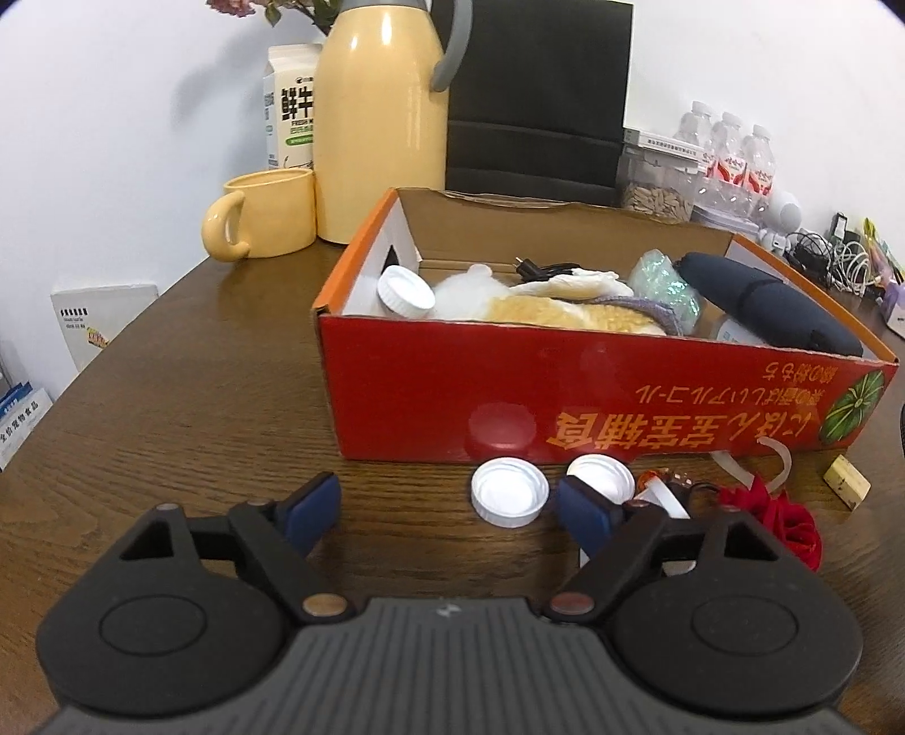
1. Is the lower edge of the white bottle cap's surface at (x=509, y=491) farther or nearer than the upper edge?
nearer
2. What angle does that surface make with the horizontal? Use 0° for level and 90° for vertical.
9°
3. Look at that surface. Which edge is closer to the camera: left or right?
left
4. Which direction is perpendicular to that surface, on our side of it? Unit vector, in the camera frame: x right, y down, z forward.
[0.09, -0.73, -0.68]
